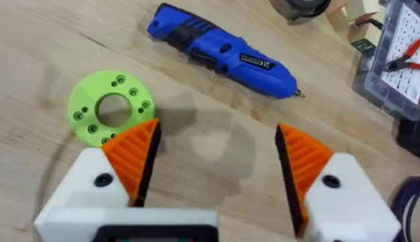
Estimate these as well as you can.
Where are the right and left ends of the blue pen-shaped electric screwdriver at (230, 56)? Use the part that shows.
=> (302, 98) and (154, 12)
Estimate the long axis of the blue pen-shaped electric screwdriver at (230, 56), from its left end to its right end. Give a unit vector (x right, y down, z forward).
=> (0.87, 0.43, 0.22)
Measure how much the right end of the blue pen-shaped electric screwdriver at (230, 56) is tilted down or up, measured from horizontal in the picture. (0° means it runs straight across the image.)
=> 30 deg down.
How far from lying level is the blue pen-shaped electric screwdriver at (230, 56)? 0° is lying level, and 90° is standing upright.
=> 4 deg.
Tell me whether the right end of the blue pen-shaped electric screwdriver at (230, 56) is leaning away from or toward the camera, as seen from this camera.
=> Away.
